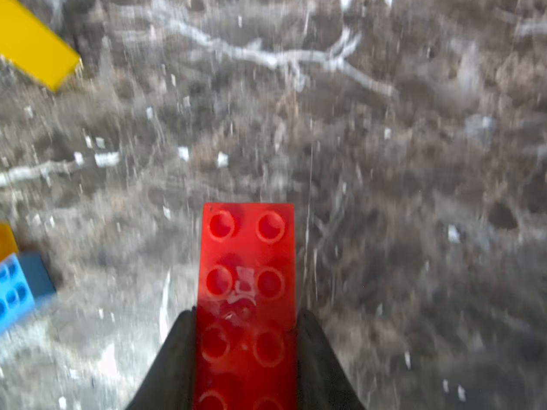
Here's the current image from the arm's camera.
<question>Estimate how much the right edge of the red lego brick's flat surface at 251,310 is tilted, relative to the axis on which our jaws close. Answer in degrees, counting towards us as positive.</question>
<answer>4</answer>
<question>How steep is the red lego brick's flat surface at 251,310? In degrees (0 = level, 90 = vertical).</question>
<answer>9 degrees.</answer>
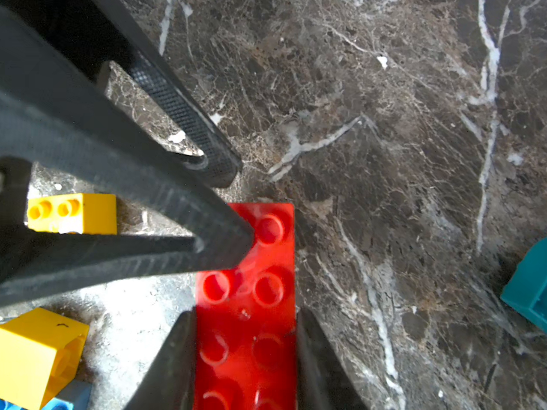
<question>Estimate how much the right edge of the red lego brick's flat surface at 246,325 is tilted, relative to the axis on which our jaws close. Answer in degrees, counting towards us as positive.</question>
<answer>3</answer>
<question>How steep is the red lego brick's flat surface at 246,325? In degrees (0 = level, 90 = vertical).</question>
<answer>6 degrees.</answer>
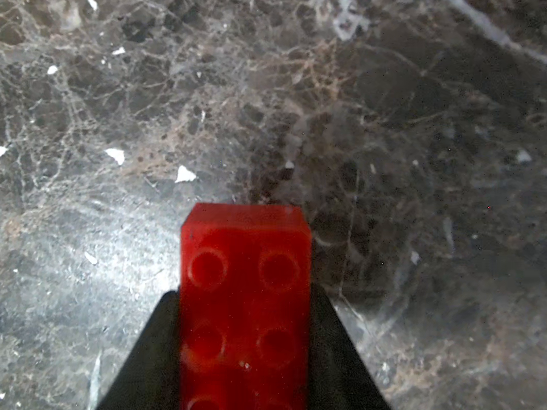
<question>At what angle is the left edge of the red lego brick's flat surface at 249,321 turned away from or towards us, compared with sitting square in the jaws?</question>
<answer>3 degrees away.</answer>
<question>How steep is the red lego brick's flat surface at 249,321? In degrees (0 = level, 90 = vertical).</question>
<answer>11 degrees.</answer>
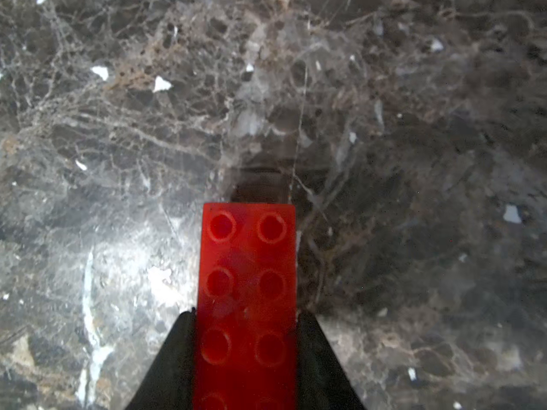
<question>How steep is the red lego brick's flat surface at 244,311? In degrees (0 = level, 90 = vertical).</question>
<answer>24 degrees.</answer>
